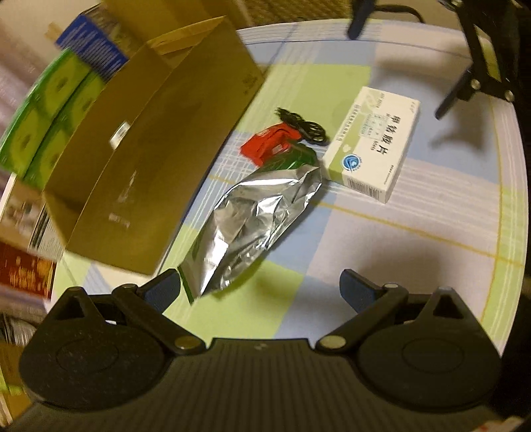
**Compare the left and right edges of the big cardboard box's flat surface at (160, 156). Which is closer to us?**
left

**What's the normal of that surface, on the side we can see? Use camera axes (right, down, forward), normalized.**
[0.81, 0.33, -0.48]

